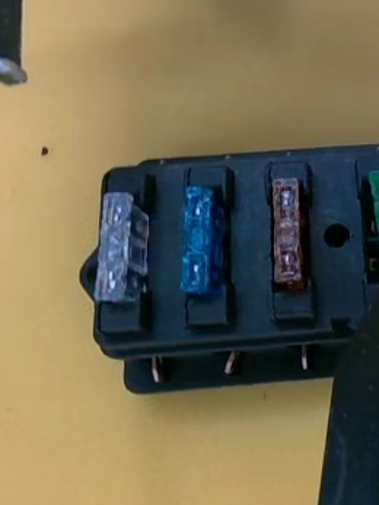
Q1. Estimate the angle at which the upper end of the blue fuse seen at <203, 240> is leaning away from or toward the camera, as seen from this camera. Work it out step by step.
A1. Ends: upper <203, 187>; lower <204, 294>
Axis, lower to upper (right, down, forward): x=-0.02, y=-0.98, z=0.20
Result: Away from the camera by 13°.

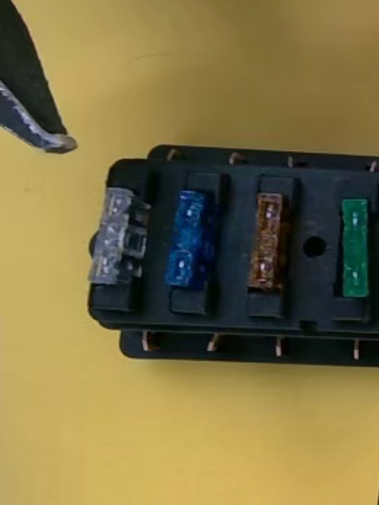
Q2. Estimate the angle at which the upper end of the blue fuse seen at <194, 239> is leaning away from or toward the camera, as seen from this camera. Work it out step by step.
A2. Ends: upper <200, 191>; lower <188, 288>
Axis, lower to upper (right, down, forward): x=0.10, y=-0.99, z=0.11
Result: Away from the camera by 8°.

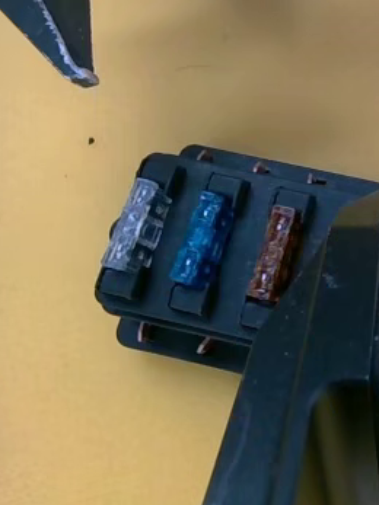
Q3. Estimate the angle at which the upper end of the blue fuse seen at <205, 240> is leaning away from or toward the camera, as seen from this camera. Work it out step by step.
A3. Ends: upper <221, 195>; lower <188, 287>
Axis, lower to upper (right, down, forward): x=0.31, y=-0.94, z=0.13
Result: Away from the camera by 9°.

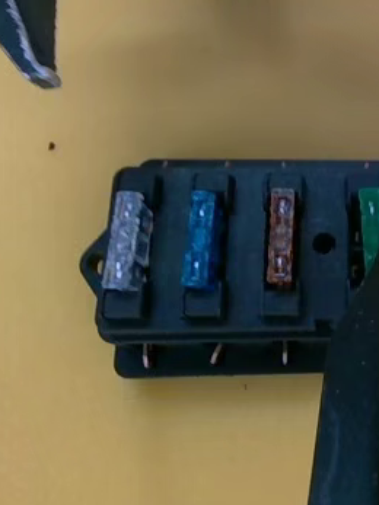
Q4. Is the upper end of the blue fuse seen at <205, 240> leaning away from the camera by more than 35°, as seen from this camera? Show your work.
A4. Ends: upper <210, 191>; lower <200, 290>
Axis, lower to upper (right, down, forward): x=0.08, y=-0.96, z=0.25
Result: Nope.

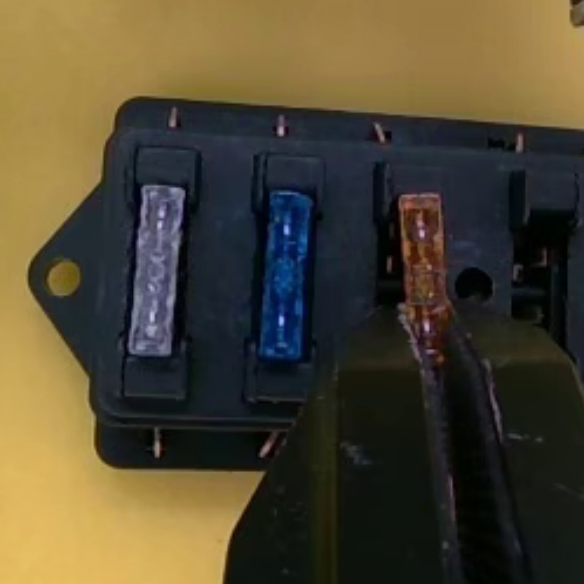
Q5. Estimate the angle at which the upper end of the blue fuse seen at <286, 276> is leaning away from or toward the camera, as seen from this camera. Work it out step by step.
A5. Ends: upper <291, 190>; lower <281, 362>
Axis, lower to upper (right, down, forward): x=0.06, y=-0.99, z=0.08
Result: Away from the camera by 6°.

